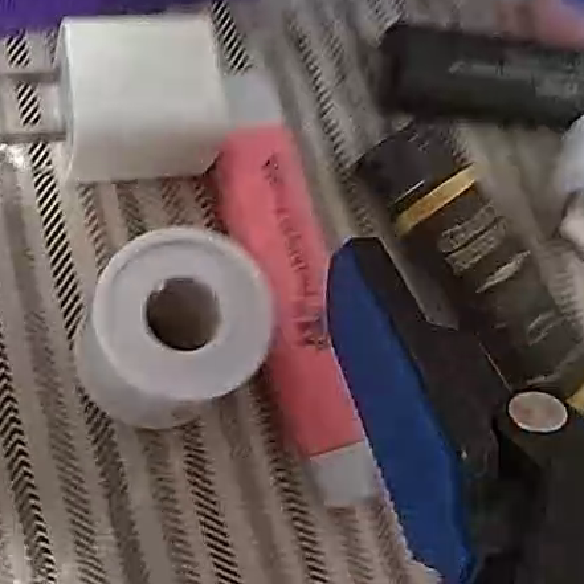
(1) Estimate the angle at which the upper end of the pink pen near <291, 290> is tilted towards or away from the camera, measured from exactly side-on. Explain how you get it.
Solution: Ends: upper <237, 73>; lower <339, 507>
Axis, lower to upper (right, down, forward): [-0.23, -0.96, 0.13]
Result: 8 degrees away
